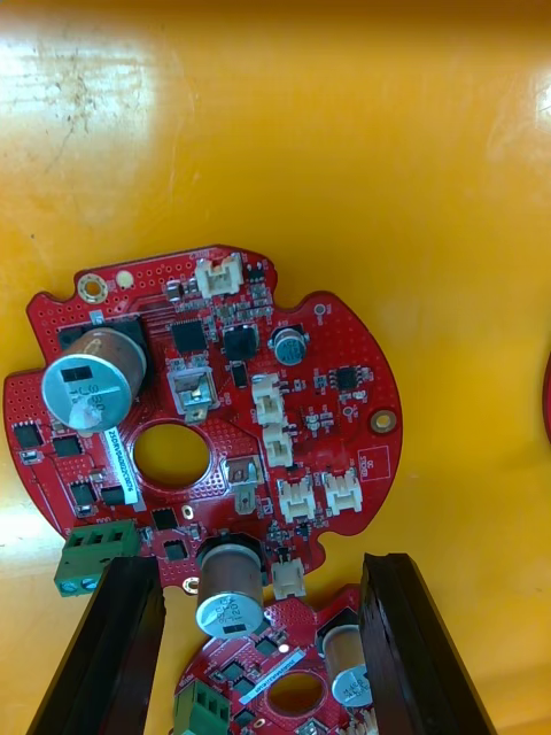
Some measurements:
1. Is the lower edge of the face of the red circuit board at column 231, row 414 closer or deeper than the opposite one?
Deeper
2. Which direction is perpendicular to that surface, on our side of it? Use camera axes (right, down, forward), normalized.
(0.06, 0.41, -0.91)
